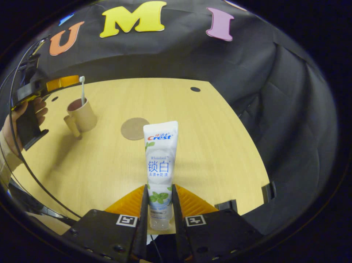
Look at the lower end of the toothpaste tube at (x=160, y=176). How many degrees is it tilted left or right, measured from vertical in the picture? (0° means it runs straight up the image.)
0 deg
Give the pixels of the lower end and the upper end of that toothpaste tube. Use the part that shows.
(x=160, y=230) and (x=161, y=120)
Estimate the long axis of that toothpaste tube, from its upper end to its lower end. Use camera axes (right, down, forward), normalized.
(0.01, 0.98, -0.17)
